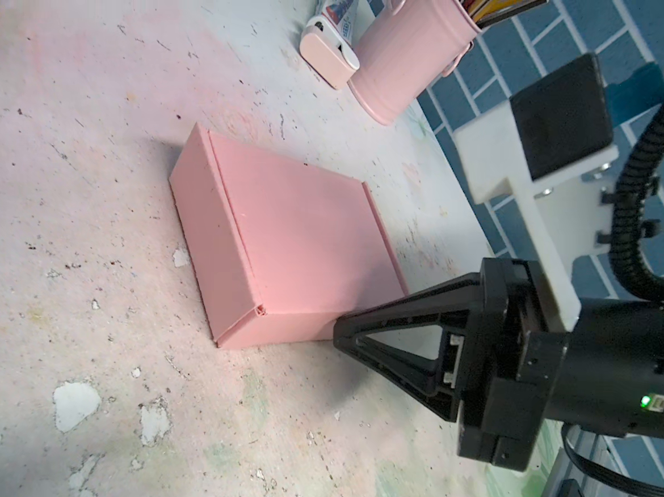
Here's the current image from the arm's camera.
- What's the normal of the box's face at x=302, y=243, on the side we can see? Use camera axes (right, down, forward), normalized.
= [0.68, -0.52, -0.52]
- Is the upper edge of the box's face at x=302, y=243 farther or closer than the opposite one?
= Farther.
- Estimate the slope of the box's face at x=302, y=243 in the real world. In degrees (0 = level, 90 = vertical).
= 1 degree.
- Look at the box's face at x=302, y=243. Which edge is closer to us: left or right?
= Left.
